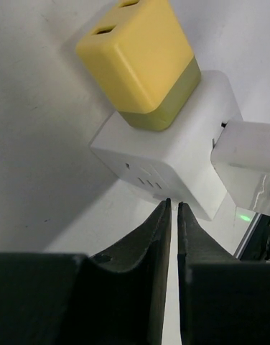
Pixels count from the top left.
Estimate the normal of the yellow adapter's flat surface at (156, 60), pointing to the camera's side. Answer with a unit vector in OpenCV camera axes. x=0.65, y=0.22, z=-0.73
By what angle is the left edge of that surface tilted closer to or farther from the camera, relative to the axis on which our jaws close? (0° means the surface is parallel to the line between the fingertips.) 51 degrees closer to the camera
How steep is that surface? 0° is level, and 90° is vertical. 3 degrees
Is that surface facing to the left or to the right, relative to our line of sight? to the right
